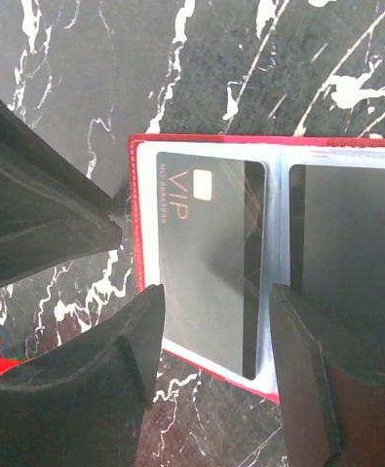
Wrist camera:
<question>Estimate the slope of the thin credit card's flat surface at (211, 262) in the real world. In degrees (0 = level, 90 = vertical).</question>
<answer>4°</answer>
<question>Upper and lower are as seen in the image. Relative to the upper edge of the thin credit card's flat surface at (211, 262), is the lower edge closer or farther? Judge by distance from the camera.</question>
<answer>farther</answer>
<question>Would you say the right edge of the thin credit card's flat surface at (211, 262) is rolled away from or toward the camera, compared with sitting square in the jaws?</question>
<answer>toward the camera</answer>
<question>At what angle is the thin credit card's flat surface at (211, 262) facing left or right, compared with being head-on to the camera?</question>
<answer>left by 44°</answer>
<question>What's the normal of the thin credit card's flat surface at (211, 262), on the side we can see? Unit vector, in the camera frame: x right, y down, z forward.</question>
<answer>x=-0.70, y=0.26, z=-0.67</answer>
